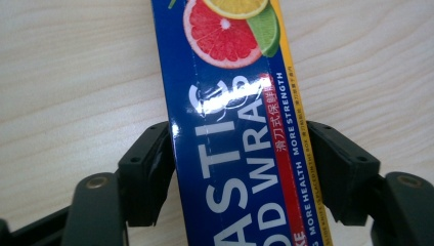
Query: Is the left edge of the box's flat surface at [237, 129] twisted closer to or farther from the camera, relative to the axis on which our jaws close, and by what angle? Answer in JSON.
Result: {"direction": "closer", "degrees": 8}
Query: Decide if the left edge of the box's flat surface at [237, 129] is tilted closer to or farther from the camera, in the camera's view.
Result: Closer
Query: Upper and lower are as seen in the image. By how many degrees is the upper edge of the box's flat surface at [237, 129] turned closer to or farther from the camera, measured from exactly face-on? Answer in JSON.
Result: {"direction": "farther", "degrees": 8}
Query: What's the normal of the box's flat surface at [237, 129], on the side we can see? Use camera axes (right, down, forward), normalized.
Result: (0.13, -0.17, -0.98)
